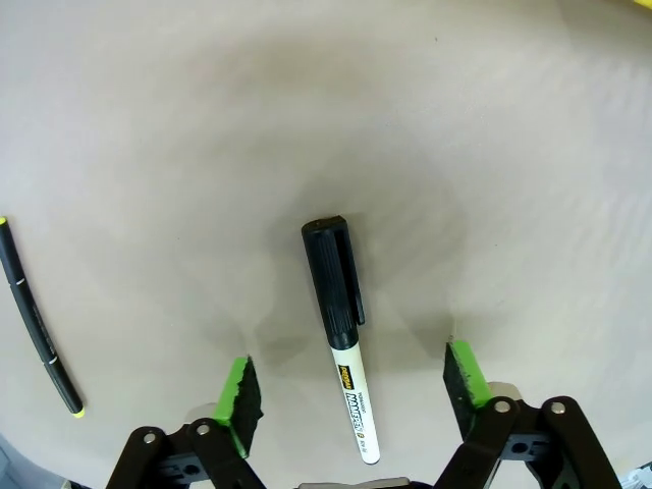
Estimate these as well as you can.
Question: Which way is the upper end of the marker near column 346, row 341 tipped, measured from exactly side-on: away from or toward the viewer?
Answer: Toward the viewer

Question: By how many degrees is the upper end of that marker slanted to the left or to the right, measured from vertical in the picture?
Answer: To the left by 11°

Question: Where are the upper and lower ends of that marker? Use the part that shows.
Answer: column 322, row 219 and column 369, row 464

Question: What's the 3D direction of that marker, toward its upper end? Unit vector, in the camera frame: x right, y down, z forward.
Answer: x=-0.18, y=-0.90, z=-0.39

